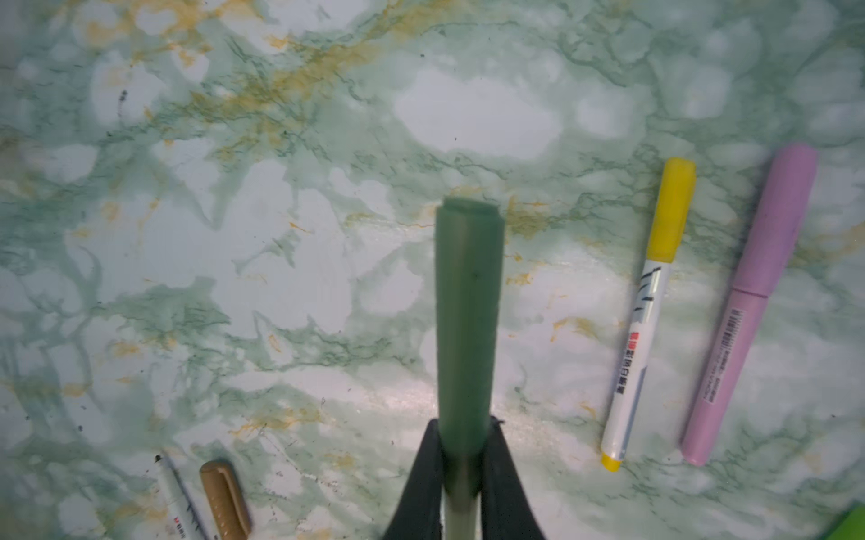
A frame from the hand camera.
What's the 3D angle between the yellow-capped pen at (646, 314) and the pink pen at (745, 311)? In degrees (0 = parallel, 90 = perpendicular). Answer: 3°
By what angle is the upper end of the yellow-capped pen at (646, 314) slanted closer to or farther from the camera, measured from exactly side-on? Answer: closer by 12°
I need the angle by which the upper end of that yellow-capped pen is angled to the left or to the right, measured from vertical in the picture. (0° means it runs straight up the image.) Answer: right by 14°
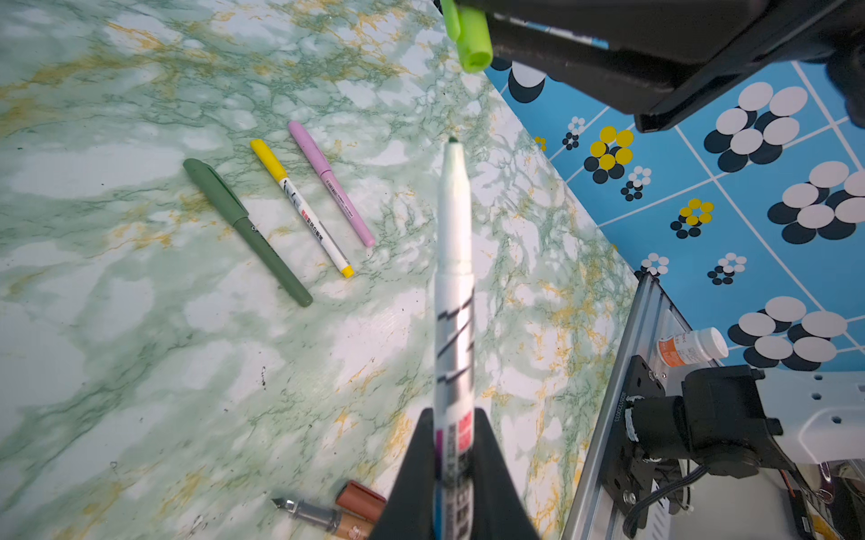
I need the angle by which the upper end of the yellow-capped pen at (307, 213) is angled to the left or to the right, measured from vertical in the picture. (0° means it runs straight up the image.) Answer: left by 35°
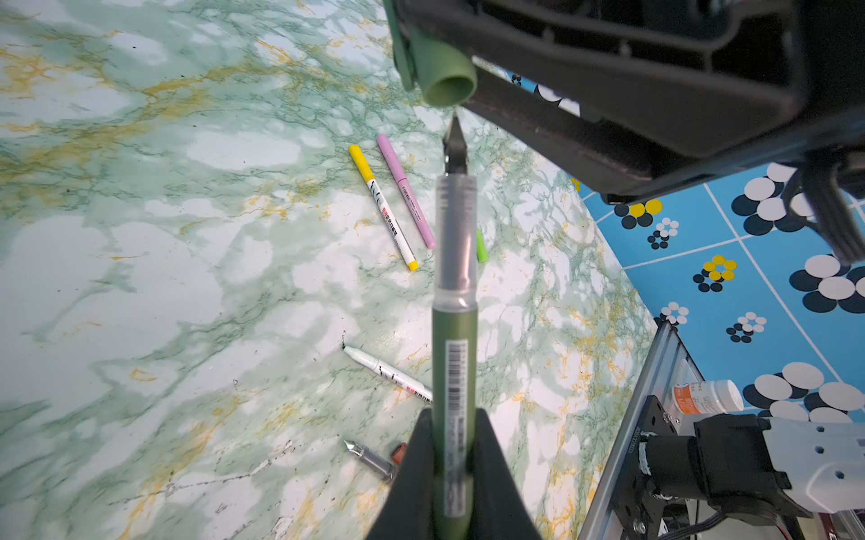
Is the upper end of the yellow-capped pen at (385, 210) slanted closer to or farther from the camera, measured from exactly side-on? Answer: farther
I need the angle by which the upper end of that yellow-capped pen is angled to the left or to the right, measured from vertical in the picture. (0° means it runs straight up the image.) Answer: left by 27°
